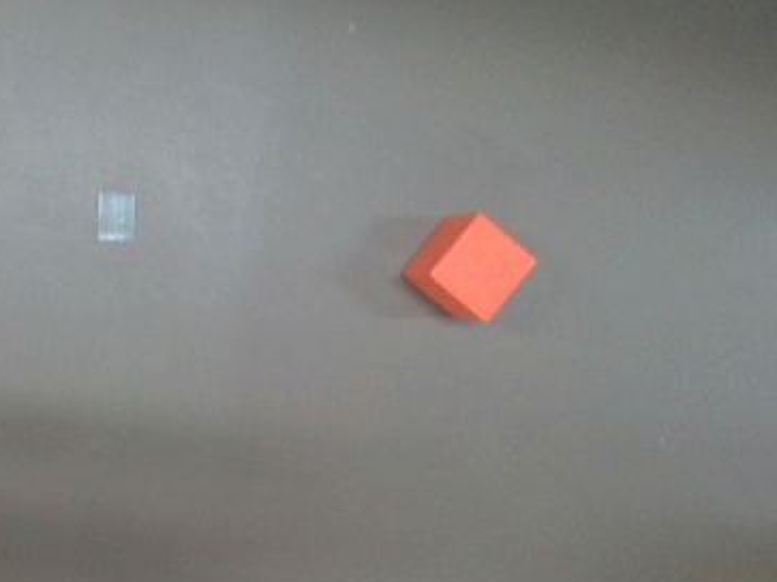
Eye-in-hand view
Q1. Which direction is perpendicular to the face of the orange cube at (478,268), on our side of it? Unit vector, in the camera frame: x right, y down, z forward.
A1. (0.35, 0.07, -0.93)

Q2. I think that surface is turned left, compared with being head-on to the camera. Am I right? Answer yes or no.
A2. No.

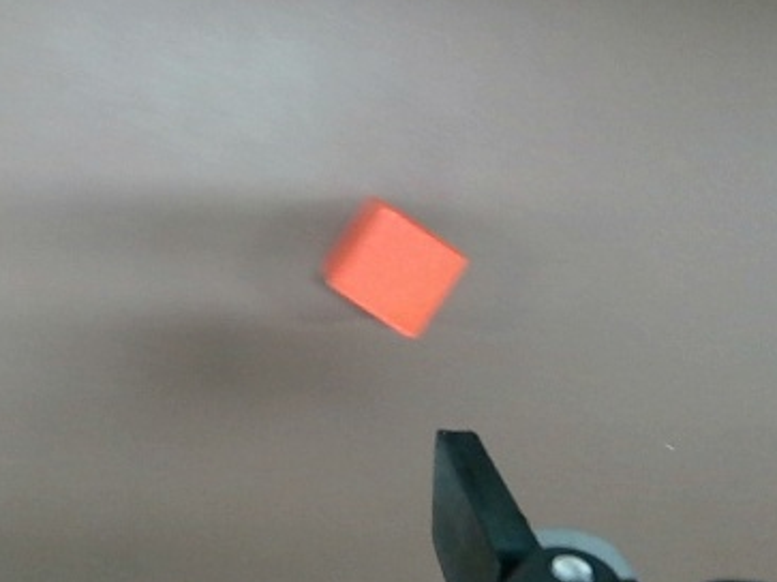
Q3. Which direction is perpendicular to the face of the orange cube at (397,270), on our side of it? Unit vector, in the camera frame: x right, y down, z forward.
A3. (0.21, 0.24, -0.95)

